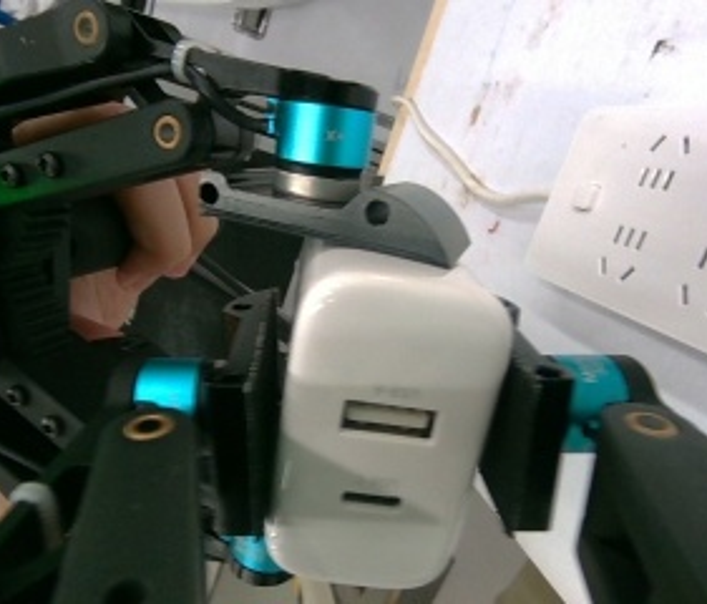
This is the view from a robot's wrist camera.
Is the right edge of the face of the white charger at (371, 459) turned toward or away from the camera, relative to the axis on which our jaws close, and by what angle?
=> toward the camera by 7°
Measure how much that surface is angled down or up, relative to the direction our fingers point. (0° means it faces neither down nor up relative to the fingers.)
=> down by 2°
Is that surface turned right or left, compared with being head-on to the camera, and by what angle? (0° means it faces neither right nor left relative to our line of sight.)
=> left by 1°
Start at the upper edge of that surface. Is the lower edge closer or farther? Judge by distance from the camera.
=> farther
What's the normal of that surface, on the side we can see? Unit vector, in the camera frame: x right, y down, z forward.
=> (-0.04, 0.34, -0.94)
